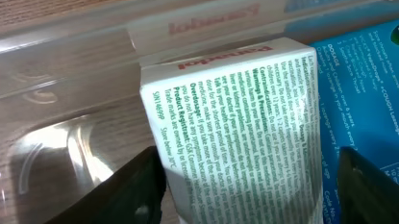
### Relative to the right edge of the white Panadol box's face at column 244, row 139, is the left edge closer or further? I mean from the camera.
closer

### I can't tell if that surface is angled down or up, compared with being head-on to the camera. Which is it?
down

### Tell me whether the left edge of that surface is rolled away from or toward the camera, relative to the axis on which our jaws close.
toward

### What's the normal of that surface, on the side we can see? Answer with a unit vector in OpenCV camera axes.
[0.07, 0.32, -0.94]

